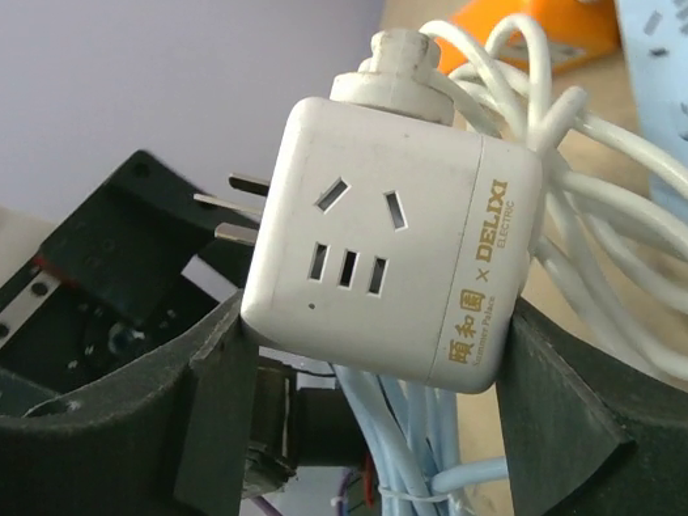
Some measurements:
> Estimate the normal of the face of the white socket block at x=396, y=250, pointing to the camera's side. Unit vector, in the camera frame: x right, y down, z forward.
x=-0.10, y=0.06, z=-0.99
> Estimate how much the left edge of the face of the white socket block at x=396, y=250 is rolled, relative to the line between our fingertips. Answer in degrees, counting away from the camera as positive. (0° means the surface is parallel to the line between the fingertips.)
2
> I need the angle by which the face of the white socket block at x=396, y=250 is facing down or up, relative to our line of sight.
3 degrees down.
